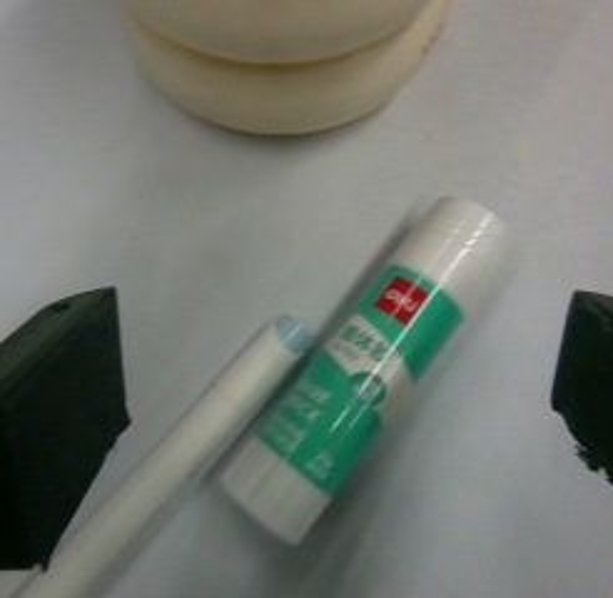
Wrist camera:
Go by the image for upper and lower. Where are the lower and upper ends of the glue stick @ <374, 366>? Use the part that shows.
<255, 518> and <492, 213>

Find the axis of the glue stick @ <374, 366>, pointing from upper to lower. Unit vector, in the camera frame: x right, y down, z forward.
(-0.62, 0.75, -0.21)

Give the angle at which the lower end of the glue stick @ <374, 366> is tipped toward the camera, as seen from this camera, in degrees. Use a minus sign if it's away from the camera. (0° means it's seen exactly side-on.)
13

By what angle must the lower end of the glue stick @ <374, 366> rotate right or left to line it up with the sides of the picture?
turn it right by 38°

